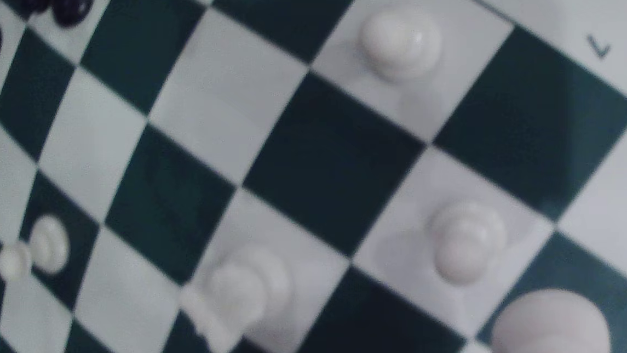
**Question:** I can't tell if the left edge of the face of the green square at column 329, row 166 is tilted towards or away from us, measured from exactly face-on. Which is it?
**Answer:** Away.

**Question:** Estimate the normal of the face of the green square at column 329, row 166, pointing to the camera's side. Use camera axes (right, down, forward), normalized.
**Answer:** (-0.30, 0.13, -0.95)

